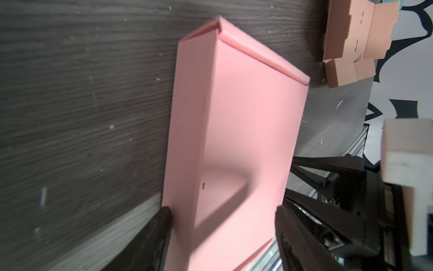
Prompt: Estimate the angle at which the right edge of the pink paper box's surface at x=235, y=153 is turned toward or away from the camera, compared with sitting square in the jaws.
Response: Away from the camera by 38°

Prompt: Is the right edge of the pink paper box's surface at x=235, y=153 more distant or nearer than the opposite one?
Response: More distant

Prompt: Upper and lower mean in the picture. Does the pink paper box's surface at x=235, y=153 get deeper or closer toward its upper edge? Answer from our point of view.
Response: Closer

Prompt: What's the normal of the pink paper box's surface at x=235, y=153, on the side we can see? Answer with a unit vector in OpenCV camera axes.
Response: (0.60, 0.24, -0.76)

